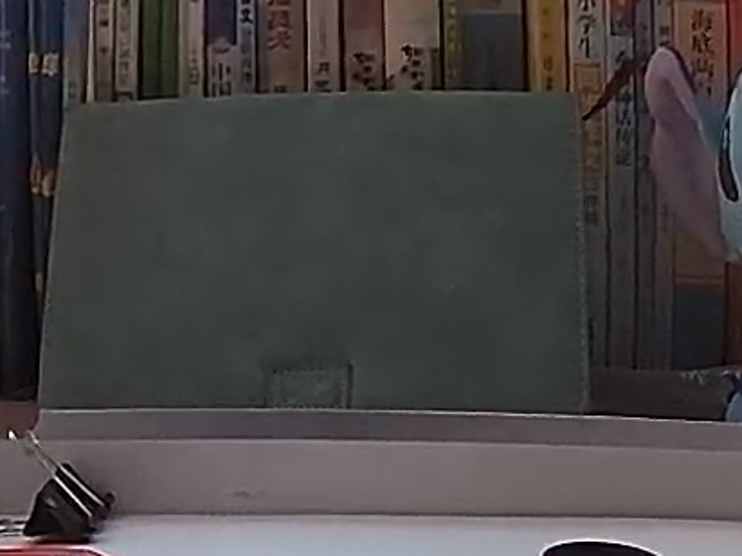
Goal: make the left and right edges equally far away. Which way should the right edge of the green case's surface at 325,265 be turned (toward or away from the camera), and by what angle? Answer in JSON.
{"turn": "away", "degrees": 6}
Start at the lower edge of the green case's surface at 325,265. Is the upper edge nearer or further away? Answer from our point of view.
Further away
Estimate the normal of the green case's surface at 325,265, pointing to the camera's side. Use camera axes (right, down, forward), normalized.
(-0.06, -0.38, -0.92)
